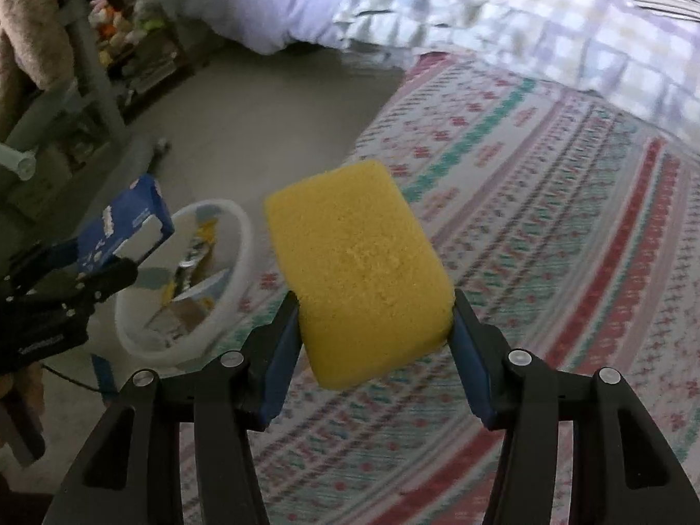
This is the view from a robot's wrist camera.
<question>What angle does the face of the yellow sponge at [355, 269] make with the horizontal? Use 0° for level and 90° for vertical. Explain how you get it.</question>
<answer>Normal (right, down, forward): (-0.14, -0.37, -0.92)
Up: (-0.22, -0.43, -0.88)
Result: 6 deg</answer>
